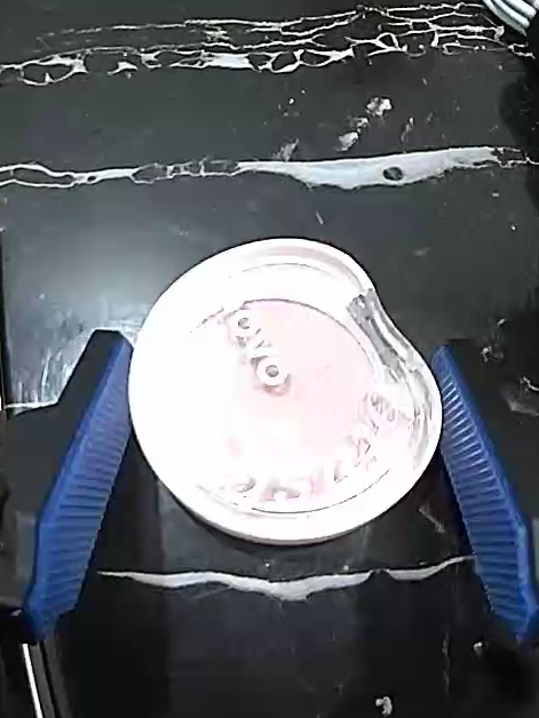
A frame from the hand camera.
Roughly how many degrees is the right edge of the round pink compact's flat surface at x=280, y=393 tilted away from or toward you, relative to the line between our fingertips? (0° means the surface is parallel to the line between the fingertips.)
3 degrees away.
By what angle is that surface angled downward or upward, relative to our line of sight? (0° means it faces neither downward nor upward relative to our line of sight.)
15 degrees up.
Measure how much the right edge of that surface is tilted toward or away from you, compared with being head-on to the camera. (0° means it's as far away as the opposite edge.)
4 degrees away.
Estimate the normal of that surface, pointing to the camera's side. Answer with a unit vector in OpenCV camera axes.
[0.05, -0.30, -0.95]
